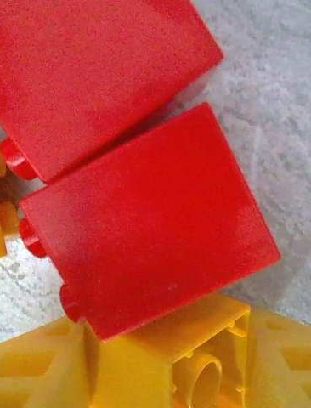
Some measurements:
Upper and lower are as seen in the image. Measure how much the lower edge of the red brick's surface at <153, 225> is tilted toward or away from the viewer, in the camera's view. 12° away.
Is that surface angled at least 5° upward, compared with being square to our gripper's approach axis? Yes.
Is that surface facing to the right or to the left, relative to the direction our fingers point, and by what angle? 1° left.
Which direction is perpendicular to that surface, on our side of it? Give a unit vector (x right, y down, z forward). x=-0.03, y=0.14, z=-0.99
